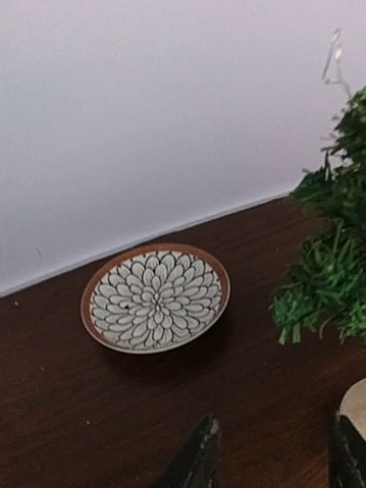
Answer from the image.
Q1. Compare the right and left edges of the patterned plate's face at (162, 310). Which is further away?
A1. the left edge

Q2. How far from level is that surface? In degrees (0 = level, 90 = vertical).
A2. 1°

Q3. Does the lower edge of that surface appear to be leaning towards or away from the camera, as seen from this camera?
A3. towards the camera

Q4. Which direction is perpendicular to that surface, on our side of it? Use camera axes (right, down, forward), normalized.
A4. [-0.14, -0.80, -0.58]

